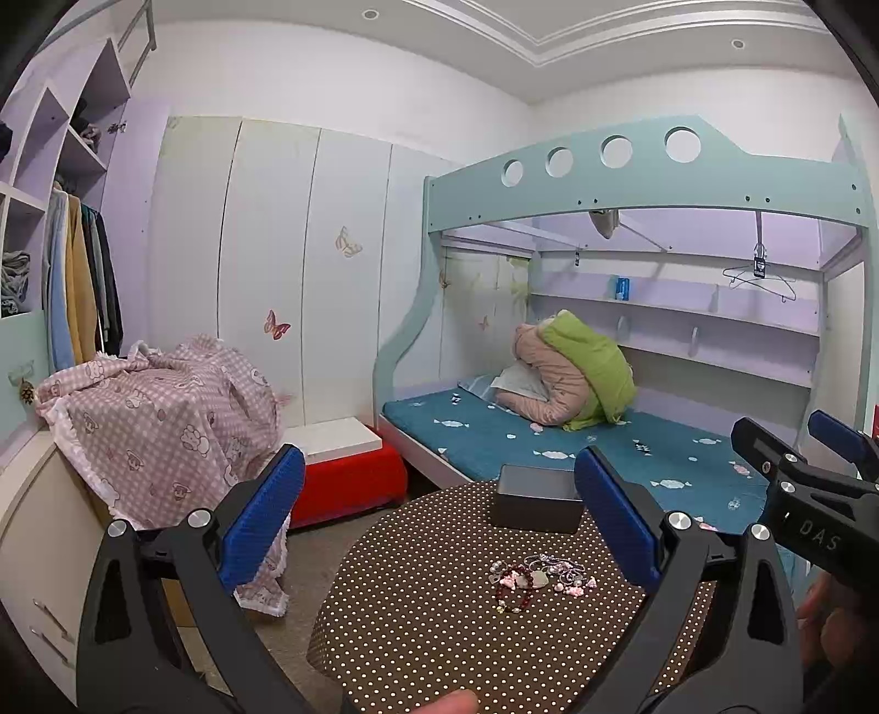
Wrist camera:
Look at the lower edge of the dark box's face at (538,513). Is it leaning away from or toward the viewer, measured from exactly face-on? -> away
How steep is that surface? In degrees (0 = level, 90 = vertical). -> 89°
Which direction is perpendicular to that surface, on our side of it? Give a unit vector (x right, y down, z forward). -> (-0.27, 0.19, -0.94)
